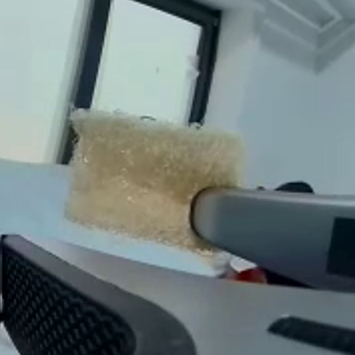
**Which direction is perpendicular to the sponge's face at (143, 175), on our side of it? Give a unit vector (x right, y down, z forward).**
[0.07, 0.28, -0.96]

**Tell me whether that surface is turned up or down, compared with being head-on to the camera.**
down

